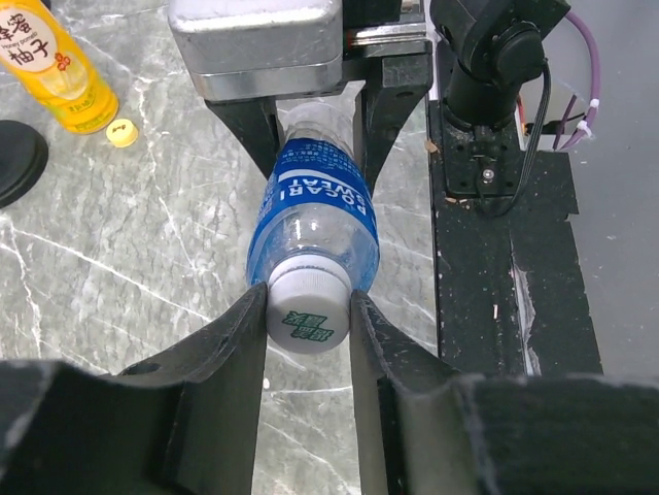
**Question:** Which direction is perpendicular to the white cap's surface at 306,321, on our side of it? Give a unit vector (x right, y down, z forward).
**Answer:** [0.01, 0.51, -0.86]

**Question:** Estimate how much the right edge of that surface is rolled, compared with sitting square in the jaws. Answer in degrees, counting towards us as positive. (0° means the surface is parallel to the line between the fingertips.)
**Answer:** -1

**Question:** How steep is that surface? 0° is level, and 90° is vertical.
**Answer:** 55°

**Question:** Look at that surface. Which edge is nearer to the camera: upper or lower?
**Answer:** upper

